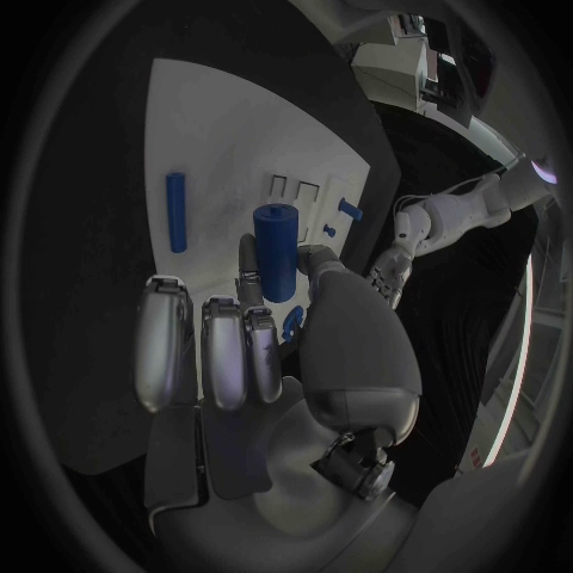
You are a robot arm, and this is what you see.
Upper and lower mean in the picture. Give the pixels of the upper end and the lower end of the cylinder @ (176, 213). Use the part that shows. (175, 173) and (178, 252)
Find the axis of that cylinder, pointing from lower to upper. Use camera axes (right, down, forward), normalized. (0.25, -0.78, -0.57)
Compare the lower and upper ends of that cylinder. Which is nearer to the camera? The upper end.
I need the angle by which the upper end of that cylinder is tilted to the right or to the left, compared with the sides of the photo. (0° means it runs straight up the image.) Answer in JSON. {"direction": "left", "degrees": 2}
